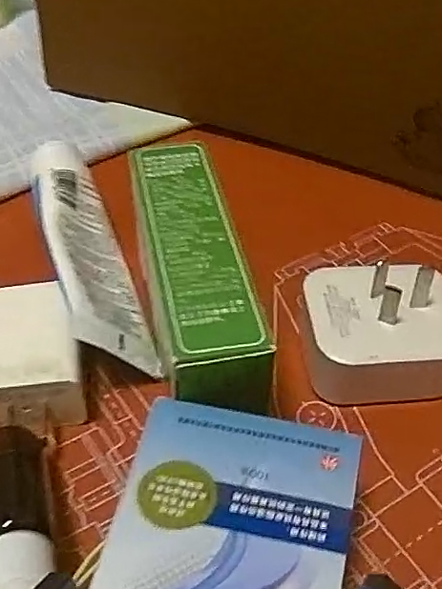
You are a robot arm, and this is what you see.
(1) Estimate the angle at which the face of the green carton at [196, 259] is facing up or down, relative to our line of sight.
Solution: Up by 48 degrees.
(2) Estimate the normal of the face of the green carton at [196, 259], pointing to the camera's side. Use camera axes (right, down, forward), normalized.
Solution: [0.03, -0.71, -0.70]
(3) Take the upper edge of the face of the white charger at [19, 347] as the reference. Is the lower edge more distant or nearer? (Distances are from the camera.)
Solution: Nearer.
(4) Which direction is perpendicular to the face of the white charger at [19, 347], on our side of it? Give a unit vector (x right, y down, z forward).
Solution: [-0.01, -0.71, -0.71]
